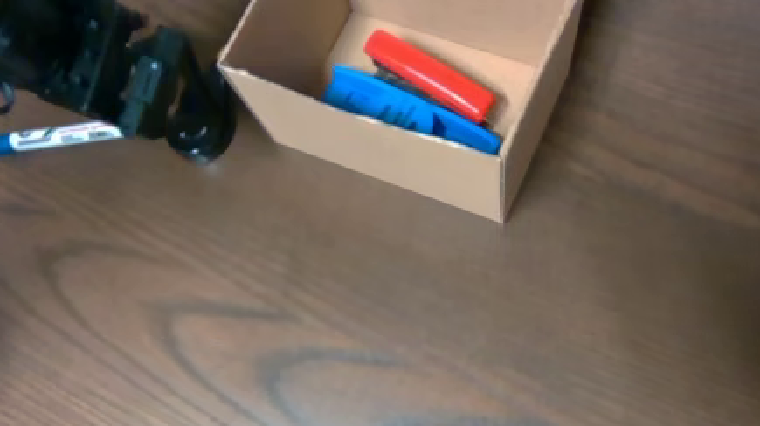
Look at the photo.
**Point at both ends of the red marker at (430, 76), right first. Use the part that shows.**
(489, 111) and (368, 39)

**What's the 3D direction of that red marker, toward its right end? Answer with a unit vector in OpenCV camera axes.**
x=0.83, y=0.51, z=-0.25

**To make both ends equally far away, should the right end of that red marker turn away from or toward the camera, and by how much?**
Turn it away from the camera by 17°.

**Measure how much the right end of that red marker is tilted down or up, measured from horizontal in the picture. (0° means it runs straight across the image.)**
Down by 31°.

